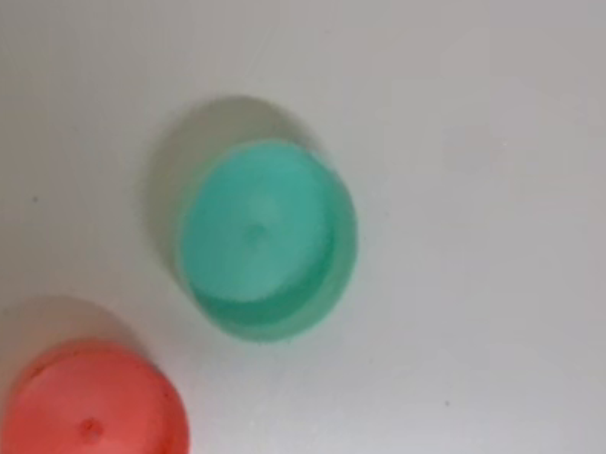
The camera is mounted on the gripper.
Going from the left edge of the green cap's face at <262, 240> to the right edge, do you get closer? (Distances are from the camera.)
no
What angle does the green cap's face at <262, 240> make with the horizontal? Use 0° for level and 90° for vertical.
2 degrees
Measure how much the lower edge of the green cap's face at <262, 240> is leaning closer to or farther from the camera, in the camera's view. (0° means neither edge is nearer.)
farther by 7 degrees
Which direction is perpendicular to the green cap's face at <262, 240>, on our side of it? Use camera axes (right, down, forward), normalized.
[0.32, 0.10, -0.94]
